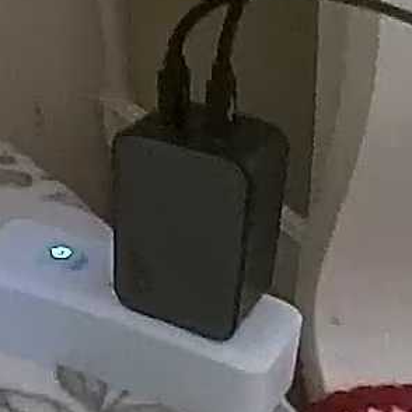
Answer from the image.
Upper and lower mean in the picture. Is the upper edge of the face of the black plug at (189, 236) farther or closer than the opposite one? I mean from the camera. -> closer
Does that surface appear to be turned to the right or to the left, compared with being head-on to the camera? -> left
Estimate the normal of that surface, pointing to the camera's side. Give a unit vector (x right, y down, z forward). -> [-0.34, 0.41, -0.85]
